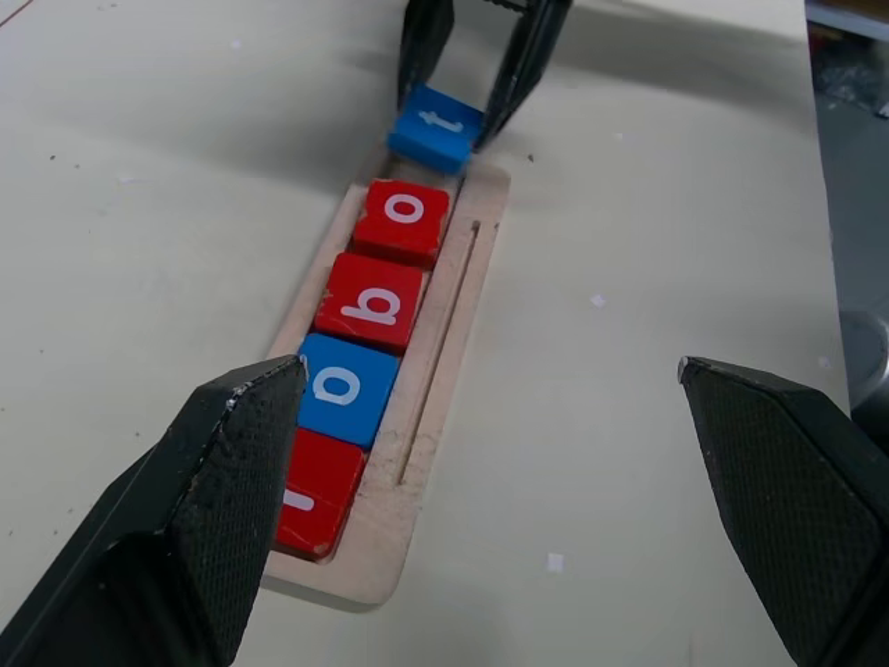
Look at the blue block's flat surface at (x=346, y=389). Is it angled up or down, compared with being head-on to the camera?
up

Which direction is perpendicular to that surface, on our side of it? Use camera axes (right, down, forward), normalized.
(0.12, -0.51, -0.85)

